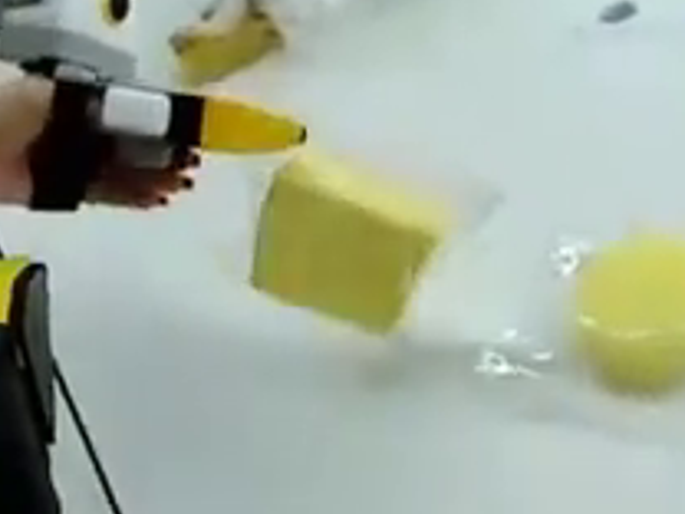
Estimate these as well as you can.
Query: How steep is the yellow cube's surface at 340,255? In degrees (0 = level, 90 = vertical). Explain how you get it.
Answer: Normal (right, down, forward): x=-0.15, y=0.48, z=-0.86
Up: x=-0.39, y=-0.69, z=-0.61
Result: 75 degrees
